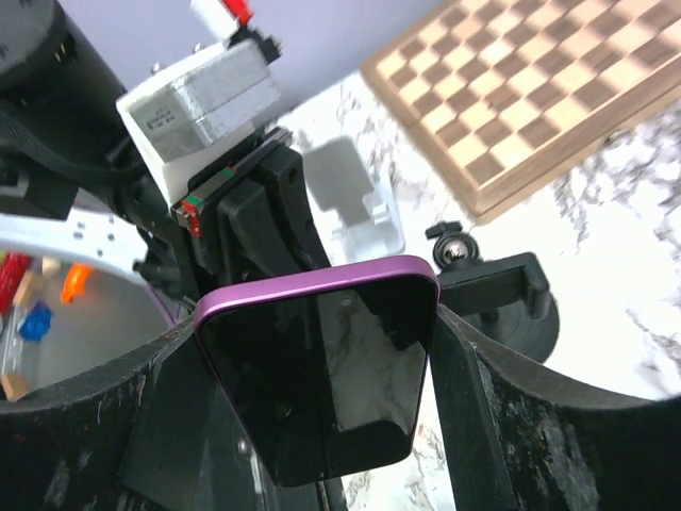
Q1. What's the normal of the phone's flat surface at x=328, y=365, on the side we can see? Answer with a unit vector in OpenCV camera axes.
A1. (0.17, 0.58, -0.80)

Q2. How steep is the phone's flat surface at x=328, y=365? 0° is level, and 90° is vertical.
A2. 68 deg

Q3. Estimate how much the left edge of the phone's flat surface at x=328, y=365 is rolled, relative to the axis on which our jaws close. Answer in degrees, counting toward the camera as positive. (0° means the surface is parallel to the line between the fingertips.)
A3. 10

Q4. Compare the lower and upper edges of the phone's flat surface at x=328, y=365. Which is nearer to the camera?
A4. the upper edge

